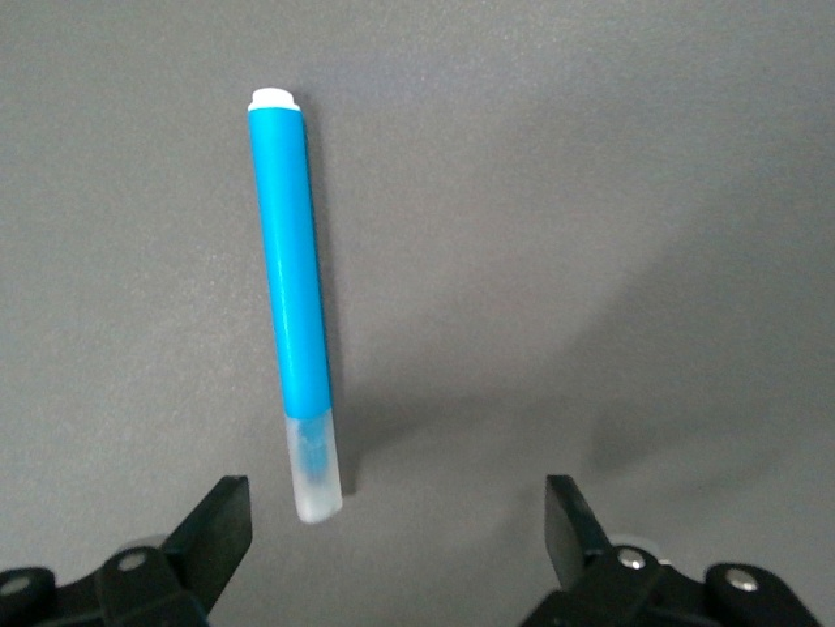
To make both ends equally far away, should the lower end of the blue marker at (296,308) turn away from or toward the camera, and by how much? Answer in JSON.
{"turn": "toward", "degrees": 9}
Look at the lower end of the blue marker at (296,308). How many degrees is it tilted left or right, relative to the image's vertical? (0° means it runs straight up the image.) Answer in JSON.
{"direction": "right", "degrees": 6}
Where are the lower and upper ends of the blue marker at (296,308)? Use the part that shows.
(318,521) and (274,89)
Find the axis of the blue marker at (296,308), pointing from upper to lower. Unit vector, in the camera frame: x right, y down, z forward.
x=0.06, y=0.98, z=0.16
